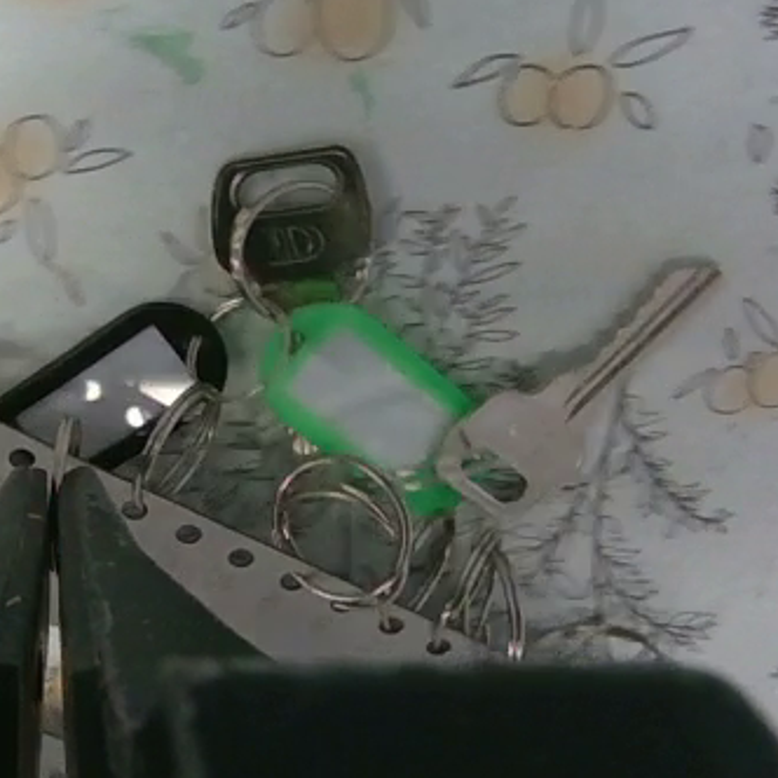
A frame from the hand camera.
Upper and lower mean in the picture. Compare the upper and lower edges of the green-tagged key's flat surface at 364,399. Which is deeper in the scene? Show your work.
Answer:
Normal (right, down, forward): x=0.21, y=0.43, z=-0.88
Result: the lower edge
